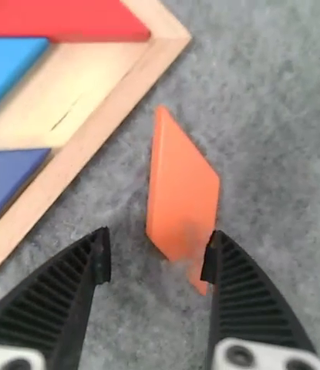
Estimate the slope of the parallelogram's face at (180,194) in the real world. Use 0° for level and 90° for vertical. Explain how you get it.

Normal (right, down, forward): x=0.29, y=0.14, z=-0.94
Up: x=0.25, y=0.08, z=-0.97
Result: 5°

